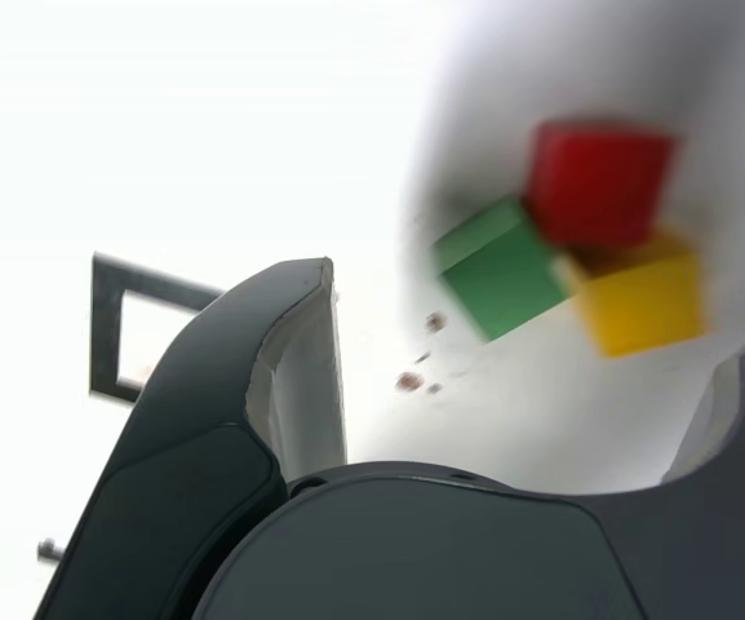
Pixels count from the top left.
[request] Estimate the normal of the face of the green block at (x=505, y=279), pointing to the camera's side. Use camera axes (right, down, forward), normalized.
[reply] x=-0.07, y=0.38, z=-0.92
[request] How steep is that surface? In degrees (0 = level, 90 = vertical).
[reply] 5 degrees.
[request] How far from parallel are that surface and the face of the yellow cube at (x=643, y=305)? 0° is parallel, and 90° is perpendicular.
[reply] 8 degrees.
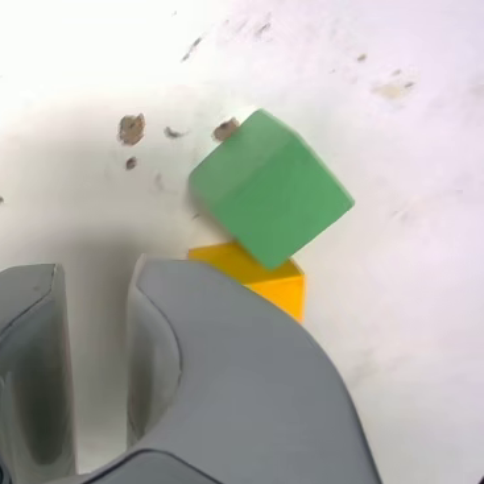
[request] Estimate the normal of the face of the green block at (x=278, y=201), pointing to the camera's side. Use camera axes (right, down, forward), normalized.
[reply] x=0.31, y=0.43, z=-0.85
